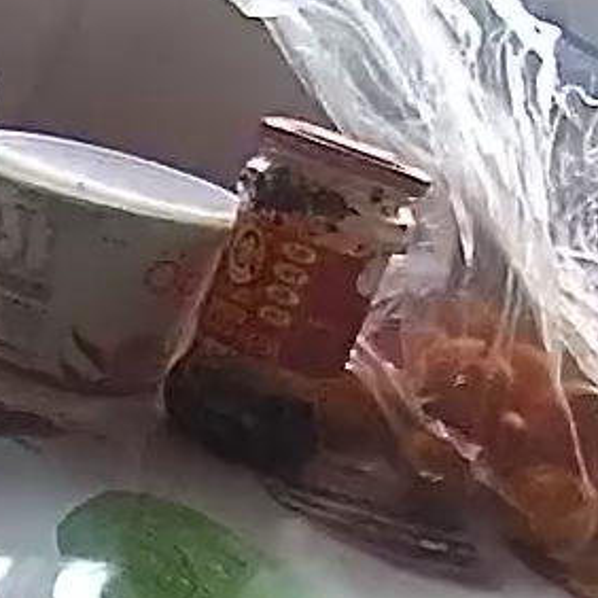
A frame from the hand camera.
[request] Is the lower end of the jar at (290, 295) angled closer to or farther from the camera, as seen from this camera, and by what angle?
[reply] Farther by 12 degrees
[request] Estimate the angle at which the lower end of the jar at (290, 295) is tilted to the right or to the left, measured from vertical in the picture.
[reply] Left by 23 degrees
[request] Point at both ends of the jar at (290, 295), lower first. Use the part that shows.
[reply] (223, 453) and (358, 141)
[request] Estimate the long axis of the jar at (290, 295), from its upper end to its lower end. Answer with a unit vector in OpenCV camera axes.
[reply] (-0.38, 0.90, 0.20)
